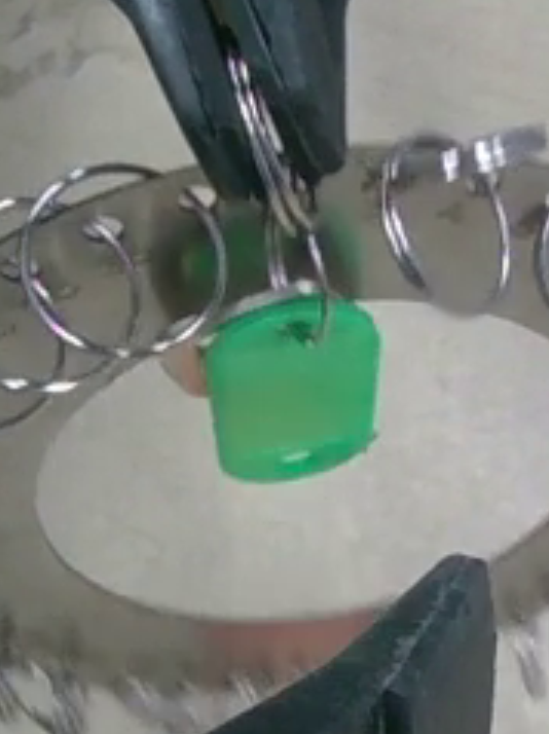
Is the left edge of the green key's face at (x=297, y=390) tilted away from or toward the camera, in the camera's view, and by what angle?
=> Toward by 5 deg
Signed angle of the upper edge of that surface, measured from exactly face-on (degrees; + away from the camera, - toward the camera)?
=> -39
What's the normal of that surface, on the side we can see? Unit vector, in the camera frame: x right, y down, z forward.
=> (0.06, 0.61, -0.79)
